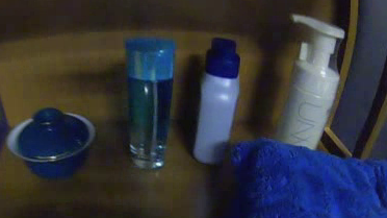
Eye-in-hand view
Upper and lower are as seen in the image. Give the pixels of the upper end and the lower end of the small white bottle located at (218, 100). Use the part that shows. (223, 38) and (208, 163)
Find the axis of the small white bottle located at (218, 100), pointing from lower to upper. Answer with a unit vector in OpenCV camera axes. x=0.11, y=-0.94, z=-0.31
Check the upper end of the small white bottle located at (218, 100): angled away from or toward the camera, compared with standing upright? away
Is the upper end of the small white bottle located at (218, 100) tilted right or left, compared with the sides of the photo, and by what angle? right by 7°
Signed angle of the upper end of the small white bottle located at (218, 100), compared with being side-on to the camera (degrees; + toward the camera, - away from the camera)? 17
